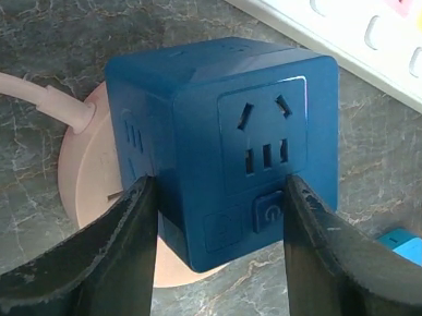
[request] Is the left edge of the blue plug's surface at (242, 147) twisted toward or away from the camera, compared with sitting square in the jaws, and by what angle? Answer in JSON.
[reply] {"direction": "toward", "degrees": 30}
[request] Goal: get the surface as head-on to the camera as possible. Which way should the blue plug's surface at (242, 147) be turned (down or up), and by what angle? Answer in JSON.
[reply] {"turn": "up", "degrees": 20}
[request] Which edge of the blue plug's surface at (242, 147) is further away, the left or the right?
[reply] Right.
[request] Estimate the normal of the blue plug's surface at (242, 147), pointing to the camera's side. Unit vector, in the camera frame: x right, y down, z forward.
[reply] x=0.48, y=0.31, z=-0.82
